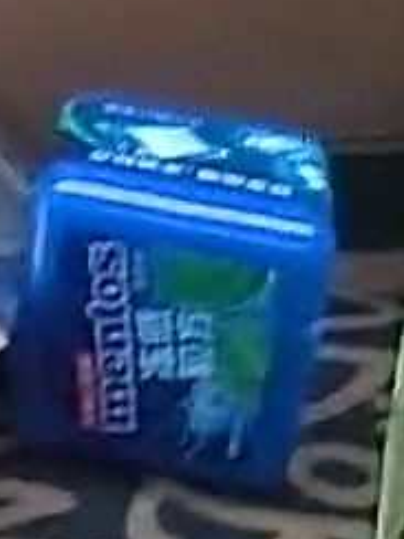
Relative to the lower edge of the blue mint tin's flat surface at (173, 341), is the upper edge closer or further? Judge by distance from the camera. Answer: Closer.
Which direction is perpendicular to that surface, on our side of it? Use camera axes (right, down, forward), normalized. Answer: [0.00, 0.35, -0.94]
